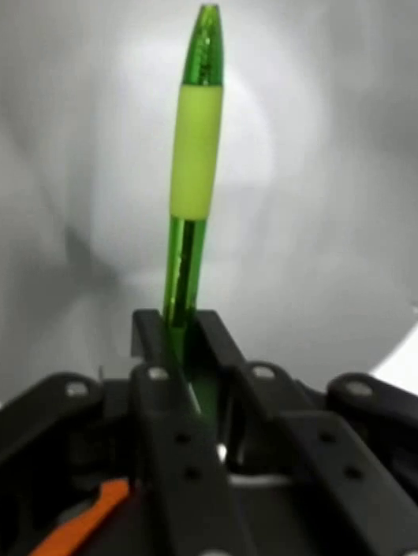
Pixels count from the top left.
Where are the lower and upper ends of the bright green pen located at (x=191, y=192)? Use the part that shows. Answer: (x=174, y=361) and (x=210, y=5)
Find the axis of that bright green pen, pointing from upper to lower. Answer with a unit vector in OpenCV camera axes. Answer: x=-0.11, y=0.87, z=0.48
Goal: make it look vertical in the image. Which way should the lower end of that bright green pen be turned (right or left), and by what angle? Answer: turn it right by 6 degrees
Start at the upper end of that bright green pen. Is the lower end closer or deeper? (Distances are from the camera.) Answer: deeper
